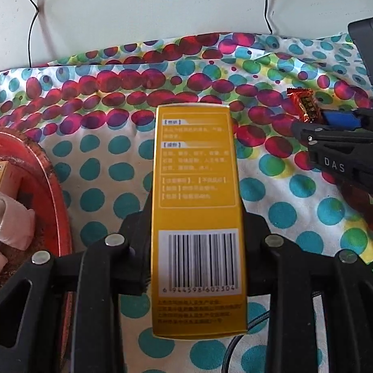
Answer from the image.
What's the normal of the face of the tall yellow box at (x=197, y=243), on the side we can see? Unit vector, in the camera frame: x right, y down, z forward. x=-0.01, y=-0.30, z=-0.95
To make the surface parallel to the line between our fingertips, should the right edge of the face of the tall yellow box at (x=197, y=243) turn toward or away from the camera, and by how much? 0°
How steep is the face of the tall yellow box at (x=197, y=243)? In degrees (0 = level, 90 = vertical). 13°
